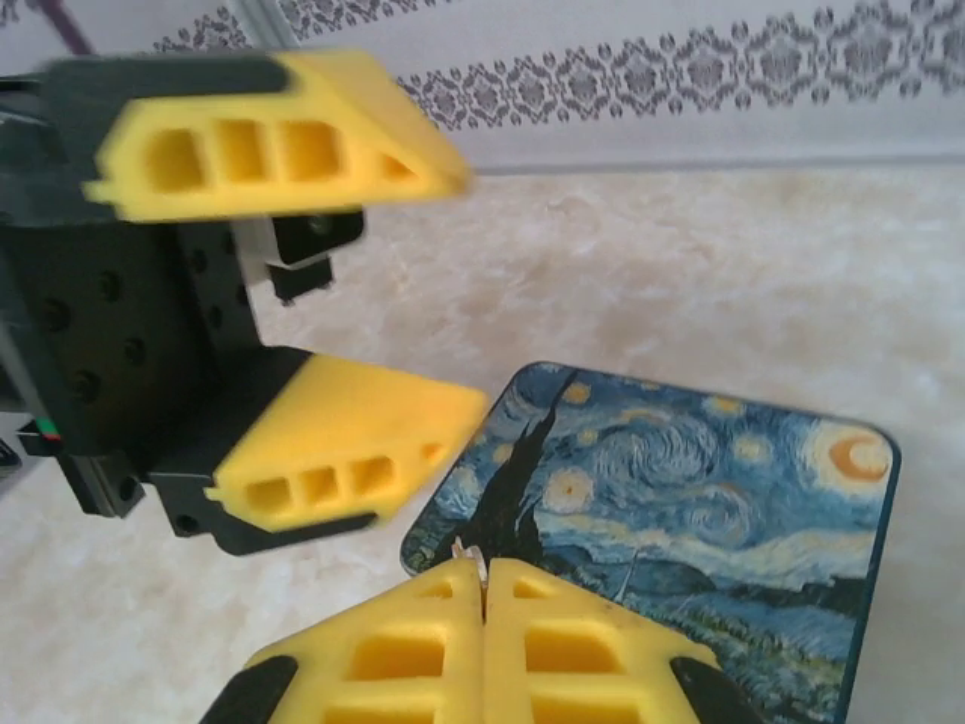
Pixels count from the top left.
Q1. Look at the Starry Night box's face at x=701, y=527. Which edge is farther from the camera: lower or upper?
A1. the upper edge

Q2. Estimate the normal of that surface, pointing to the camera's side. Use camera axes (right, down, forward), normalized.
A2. x=-0.34, y=-0.69, z=-0.64

